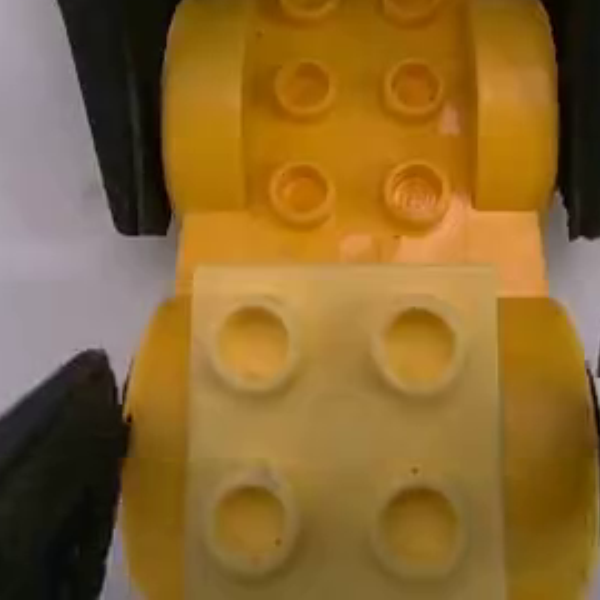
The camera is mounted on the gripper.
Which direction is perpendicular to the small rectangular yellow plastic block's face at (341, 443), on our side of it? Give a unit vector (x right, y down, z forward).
x=-0.12, y=-0.06, z=-0.99
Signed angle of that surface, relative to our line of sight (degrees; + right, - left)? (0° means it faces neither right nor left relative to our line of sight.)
-4
